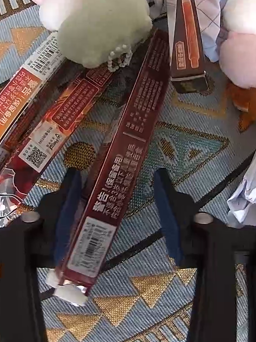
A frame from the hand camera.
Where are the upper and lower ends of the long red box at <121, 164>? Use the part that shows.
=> <168, 33> and <69, 291>
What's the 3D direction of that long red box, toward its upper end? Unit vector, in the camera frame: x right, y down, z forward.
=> x=0.34, y=-0.92, z=0.20
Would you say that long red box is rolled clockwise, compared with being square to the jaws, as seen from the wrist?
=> Yep.
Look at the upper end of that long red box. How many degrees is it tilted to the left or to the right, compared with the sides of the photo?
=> To the right by 21°.
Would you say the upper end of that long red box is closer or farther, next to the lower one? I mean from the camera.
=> Farther.
